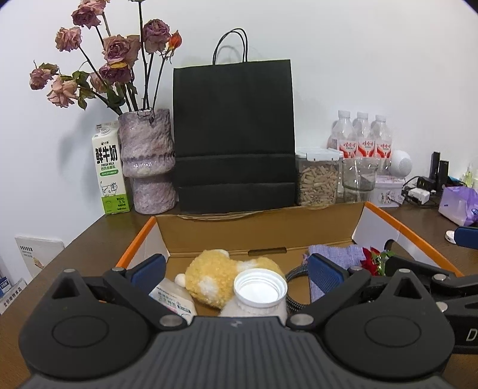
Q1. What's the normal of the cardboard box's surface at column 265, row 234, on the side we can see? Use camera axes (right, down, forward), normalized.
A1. [0.05, 0.30, -0.95]

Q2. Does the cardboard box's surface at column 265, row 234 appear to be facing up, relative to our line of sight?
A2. no

